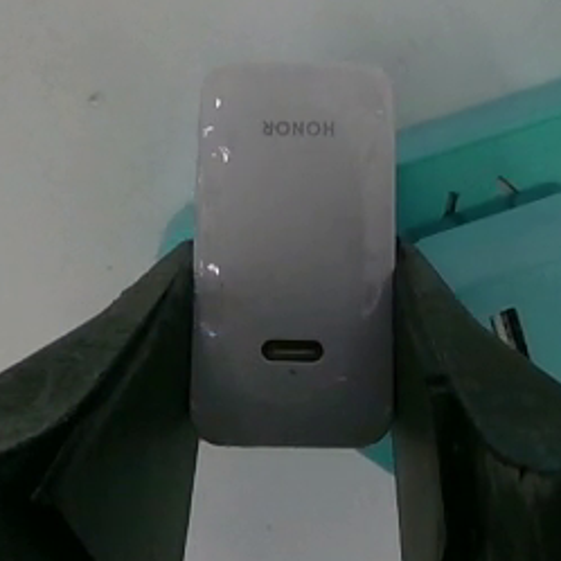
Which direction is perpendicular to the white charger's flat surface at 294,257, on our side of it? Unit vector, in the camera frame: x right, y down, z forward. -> [-0.04, 0.00, -1.00]
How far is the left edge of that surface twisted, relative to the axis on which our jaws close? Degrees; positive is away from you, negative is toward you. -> -2
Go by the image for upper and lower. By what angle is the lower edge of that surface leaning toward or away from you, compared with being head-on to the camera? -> toward me by 2 degrees
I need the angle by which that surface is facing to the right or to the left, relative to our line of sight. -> to the left by 1 degree
